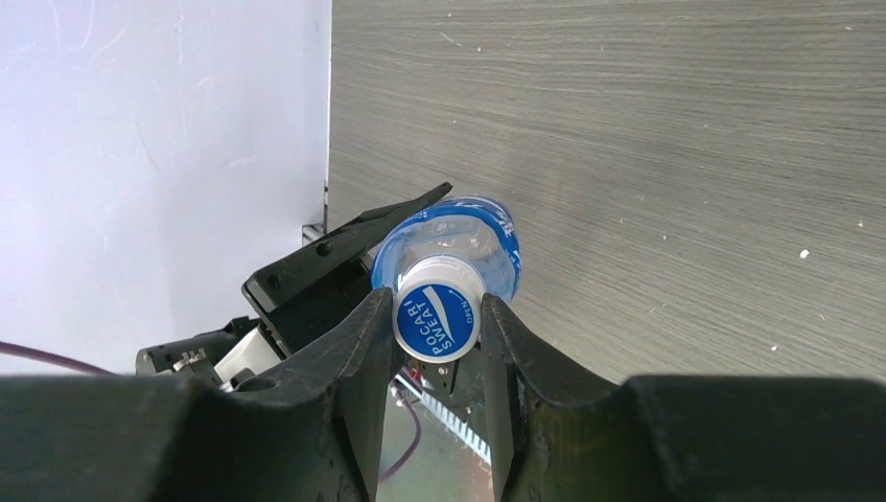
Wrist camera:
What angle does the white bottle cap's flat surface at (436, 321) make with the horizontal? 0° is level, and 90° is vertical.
46°
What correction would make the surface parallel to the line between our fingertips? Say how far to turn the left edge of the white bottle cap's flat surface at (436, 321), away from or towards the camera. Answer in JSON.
{"turn": "towards", "degrees": 3}
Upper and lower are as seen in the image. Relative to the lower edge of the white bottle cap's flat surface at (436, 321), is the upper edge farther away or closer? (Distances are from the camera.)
Closer
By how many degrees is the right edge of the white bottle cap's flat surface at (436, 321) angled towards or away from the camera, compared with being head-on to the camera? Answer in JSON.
{"direction": "towards", "degrees": 4}
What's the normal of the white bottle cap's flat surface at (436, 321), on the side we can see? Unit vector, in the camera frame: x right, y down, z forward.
x=-0.05, y=0.20, z=-0.98
